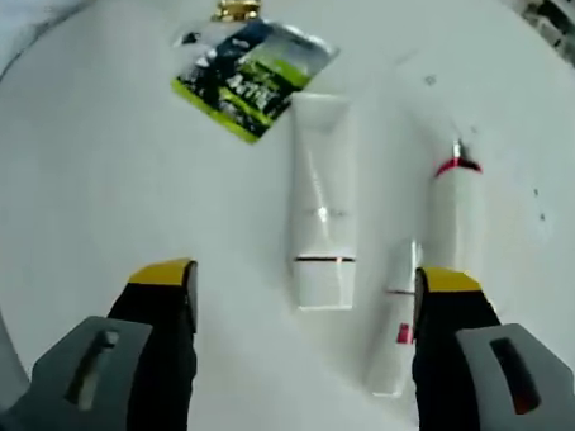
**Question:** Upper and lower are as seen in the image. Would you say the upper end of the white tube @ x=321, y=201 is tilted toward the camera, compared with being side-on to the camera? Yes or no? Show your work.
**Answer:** Ends: upper x=317, y=92; lower x=322, y=309
Axis, lower to upper (right, down, forward): x=0.05, y=-0.89, z=0.45
Result: No.

